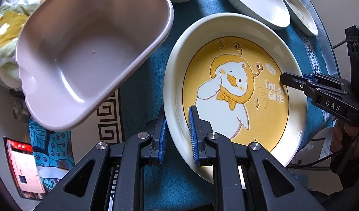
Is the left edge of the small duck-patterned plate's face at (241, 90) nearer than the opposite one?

yes

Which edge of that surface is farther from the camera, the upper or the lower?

the upper edge

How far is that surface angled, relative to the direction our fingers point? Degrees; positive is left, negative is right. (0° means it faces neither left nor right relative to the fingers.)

-10

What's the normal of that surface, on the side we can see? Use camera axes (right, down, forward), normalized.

[0.16, -0.12, -0.98]

